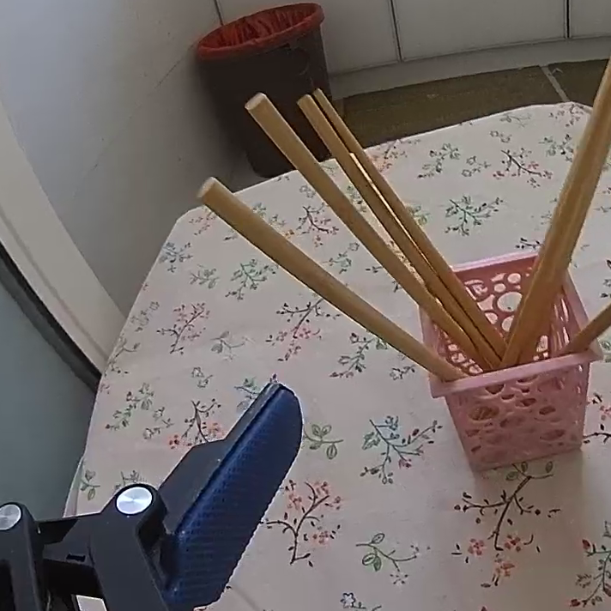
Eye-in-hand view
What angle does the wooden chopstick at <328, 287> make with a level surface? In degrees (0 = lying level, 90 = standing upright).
63 degrees
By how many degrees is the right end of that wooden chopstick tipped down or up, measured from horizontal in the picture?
Down by 37 degrees
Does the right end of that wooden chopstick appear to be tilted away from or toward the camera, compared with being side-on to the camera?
Away
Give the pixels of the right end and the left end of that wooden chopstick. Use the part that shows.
<461, 380> and <202, 186>
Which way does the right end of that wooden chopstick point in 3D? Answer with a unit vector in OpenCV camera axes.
x=0.72, y=0.49, z=0.49
